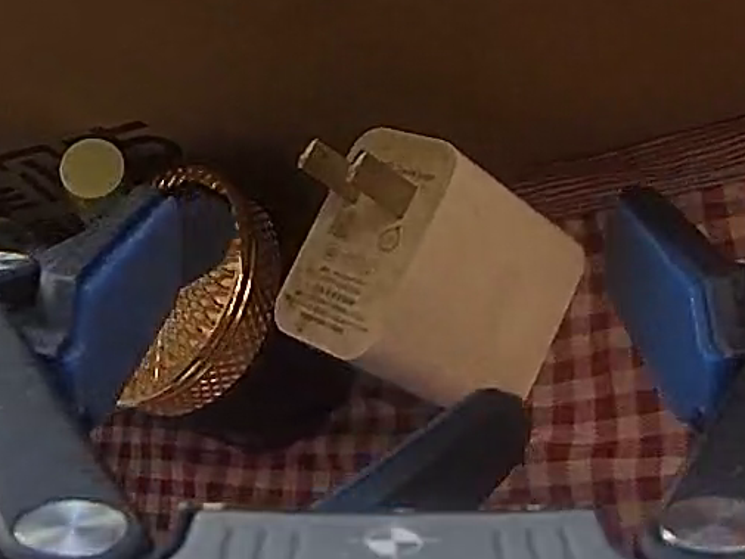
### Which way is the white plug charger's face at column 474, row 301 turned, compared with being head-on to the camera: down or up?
down

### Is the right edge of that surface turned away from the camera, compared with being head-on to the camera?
yes

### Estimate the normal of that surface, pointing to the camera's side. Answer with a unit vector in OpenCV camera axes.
(0.63, 0.26, -0.73)

